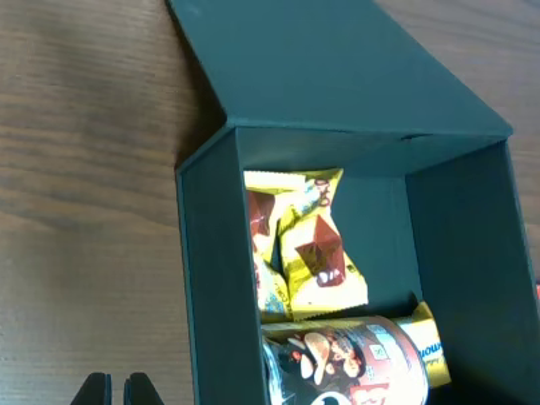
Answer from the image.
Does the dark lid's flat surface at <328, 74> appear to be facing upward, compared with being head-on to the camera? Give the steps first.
Normal (right, down, forward): (0.42, -0.65, -0.64)
Result: yes

